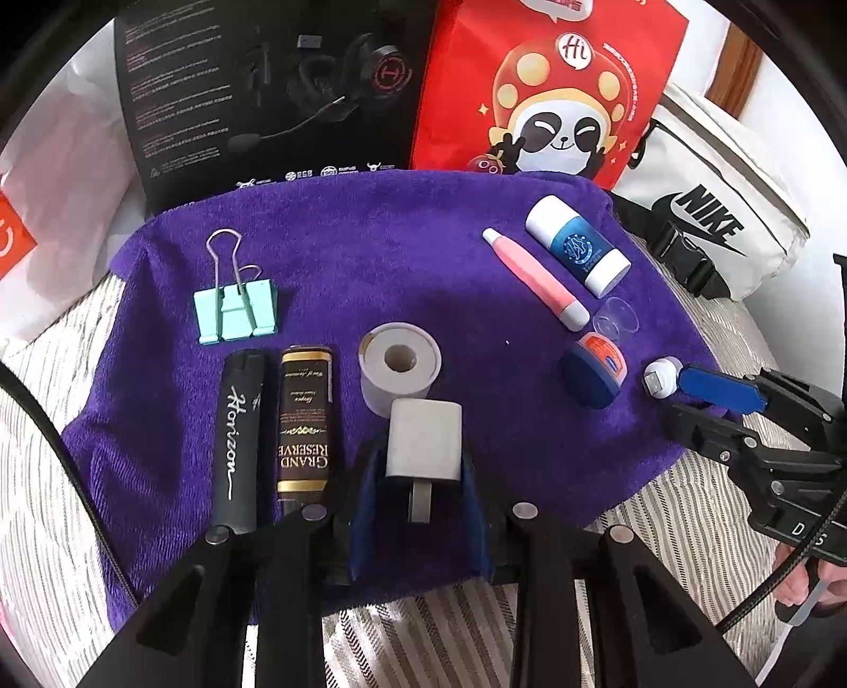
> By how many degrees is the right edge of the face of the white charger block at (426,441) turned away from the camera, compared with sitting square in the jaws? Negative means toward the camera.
3
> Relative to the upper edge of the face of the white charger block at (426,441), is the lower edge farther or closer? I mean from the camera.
closer
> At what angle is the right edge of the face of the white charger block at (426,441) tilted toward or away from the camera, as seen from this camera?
6 degrees away from the camera
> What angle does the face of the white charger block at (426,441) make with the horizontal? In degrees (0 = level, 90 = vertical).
4 degrees
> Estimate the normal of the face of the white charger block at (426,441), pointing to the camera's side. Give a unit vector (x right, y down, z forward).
[0.08, -0.51, -0.86]
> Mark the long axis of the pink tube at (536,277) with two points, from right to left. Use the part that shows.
(584,327) and (484,230)
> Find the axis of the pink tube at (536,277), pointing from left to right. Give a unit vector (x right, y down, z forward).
[0.58, 0.72, -0.38]
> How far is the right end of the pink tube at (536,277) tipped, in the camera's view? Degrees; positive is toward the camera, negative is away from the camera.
18
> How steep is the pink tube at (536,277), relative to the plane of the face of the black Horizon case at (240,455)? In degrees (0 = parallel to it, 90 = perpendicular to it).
3 degrees
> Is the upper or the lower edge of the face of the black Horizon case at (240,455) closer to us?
the lower edge
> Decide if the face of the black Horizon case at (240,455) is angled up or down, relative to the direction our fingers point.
up
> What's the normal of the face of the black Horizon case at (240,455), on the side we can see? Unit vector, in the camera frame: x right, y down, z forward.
[0.20, -0.52, -0.83]
